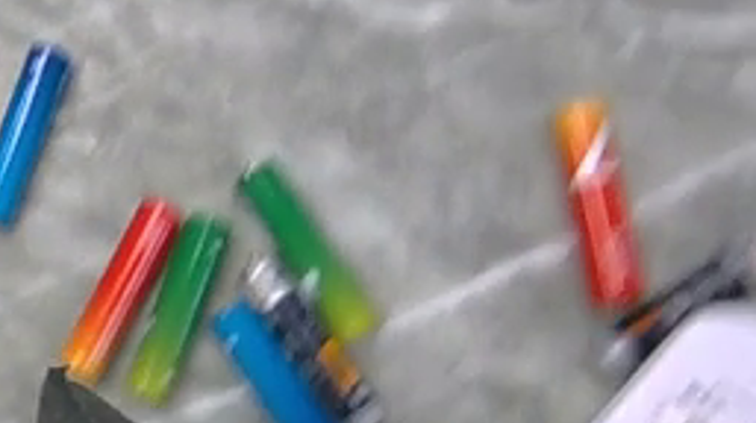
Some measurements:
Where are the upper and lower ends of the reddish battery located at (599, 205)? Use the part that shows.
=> (576, 101) and (622, 309)
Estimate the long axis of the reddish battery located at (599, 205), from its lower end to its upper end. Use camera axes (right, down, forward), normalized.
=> [-0.18, -0.98, 0.12]
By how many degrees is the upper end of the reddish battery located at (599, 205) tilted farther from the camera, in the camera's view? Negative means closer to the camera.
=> 6
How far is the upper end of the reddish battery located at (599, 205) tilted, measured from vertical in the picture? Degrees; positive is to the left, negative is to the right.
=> 12
